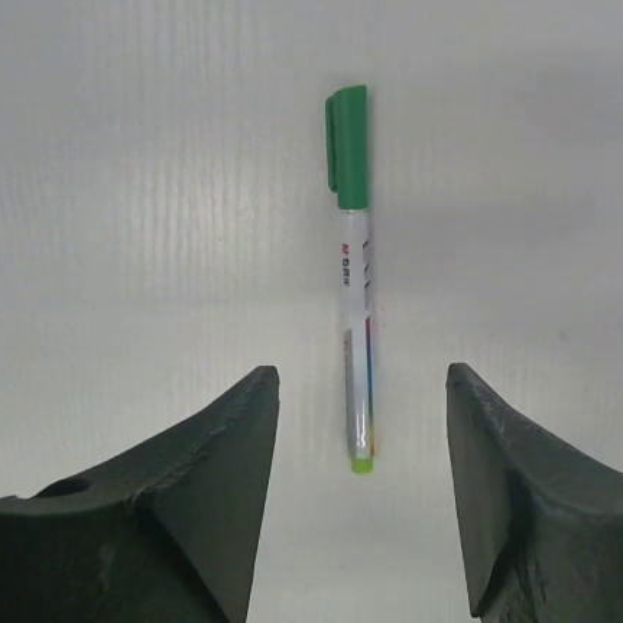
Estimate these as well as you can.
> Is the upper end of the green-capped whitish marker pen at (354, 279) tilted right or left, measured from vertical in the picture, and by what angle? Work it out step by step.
Ends: upper (346, 86); lower (362, 472)
Result: 2° left
